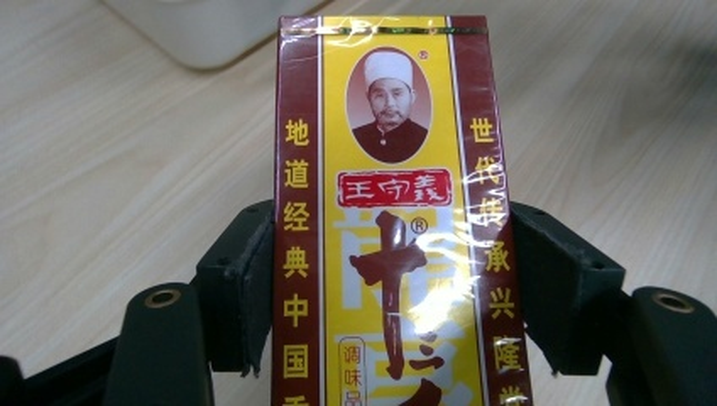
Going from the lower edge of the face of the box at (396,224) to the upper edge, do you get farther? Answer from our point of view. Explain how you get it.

Normal (right, down, forward): (0.02, -0.26, -0.97)
Result: Yes.

